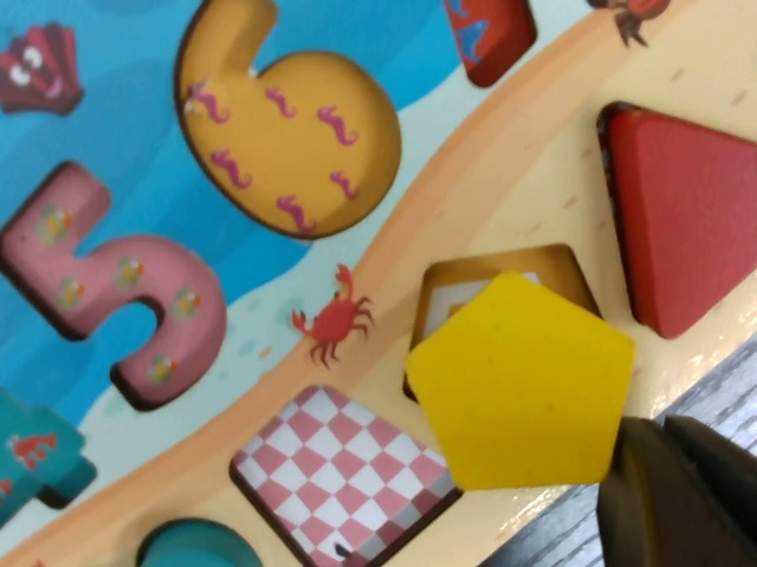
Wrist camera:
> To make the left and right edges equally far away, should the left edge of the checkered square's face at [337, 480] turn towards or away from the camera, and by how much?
0 degrees
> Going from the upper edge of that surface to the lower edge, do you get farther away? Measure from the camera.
Yep
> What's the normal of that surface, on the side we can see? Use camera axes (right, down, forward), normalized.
(0.04, 0.23, -0.97)
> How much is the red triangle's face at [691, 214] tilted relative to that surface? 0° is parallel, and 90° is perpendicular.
1 degree
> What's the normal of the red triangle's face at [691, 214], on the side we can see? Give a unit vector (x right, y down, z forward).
(0.04, 0.21, -0.98)
